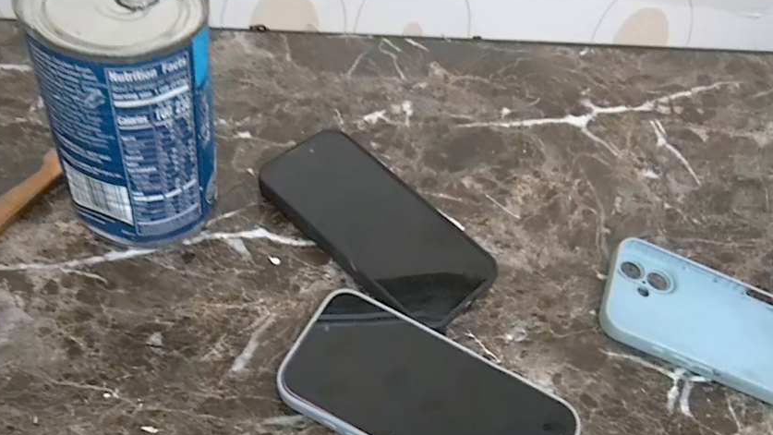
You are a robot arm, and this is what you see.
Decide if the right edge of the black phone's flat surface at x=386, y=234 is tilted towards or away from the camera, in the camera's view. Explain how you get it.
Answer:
Normal (right, down, forward): [0.19, -0.70, -0.69]
Result: away
